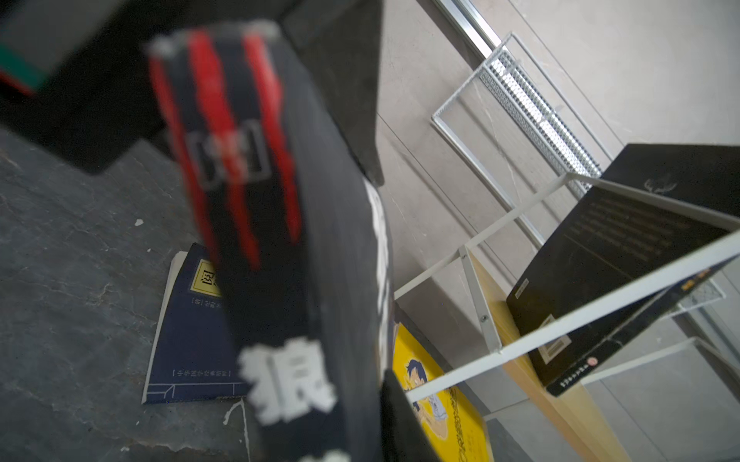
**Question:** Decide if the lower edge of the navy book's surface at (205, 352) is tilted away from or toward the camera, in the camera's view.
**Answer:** Toward

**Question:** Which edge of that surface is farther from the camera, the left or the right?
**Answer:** Right

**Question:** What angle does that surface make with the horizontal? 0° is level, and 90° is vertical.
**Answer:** 5 degrees

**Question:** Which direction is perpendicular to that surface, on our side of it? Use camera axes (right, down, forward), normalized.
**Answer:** (0.75, -0.53, -0.40)

